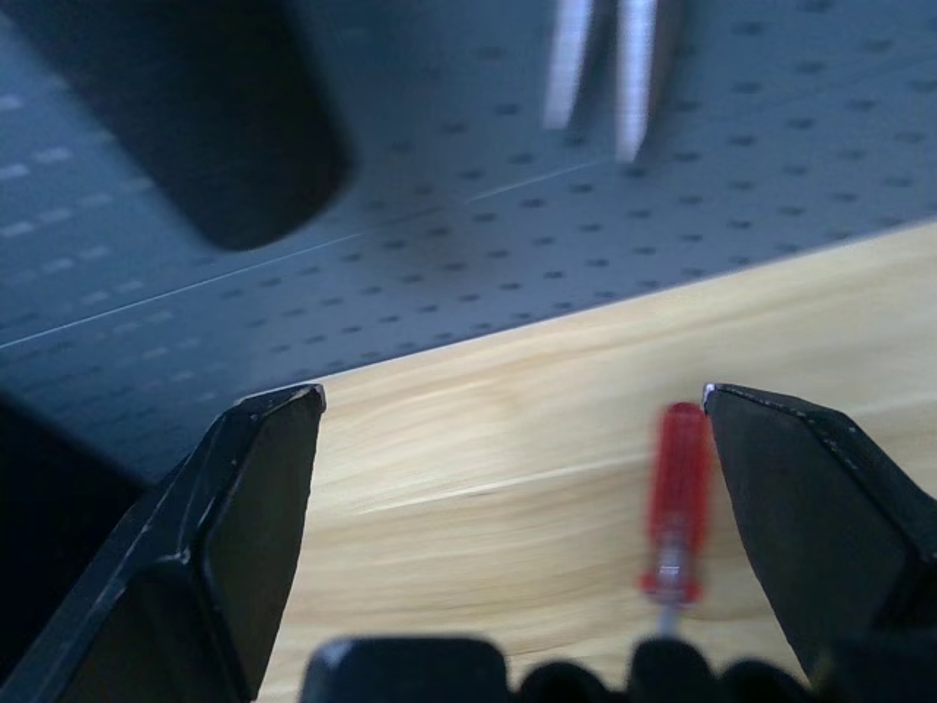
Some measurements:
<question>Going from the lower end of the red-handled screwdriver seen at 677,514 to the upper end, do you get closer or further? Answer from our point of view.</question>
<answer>Further.</answer>
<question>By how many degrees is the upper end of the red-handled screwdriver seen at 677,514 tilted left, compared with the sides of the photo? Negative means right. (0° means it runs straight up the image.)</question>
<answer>-4</answer>
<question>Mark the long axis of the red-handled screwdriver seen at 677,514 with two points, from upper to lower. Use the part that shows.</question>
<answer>684,402 and 669,636</answer>
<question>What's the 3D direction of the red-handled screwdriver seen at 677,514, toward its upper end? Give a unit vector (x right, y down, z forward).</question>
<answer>(0.23, -0.83, 0.50)</answer>
